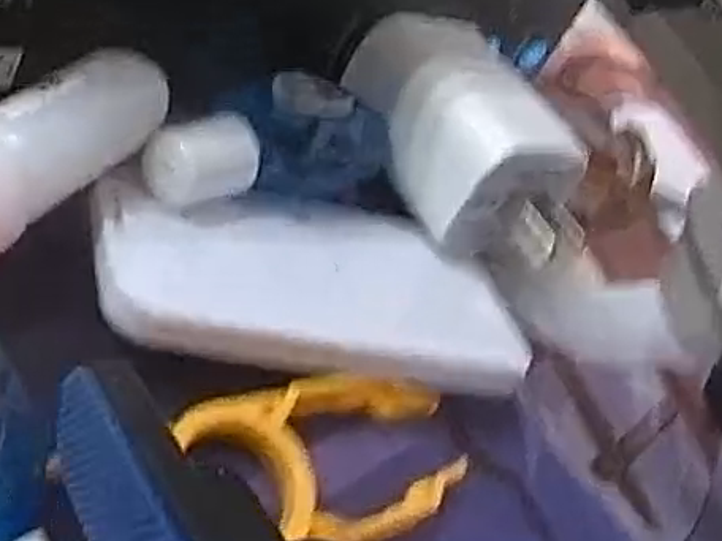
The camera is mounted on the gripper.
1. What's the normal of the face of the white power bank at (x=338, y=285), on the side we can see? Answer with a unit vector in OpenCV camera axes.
[0.49, -0.70, -0.52]
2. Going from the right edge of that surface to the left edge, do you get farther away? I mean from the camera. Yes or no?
No.
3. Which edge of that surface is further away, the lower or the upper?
Upper.
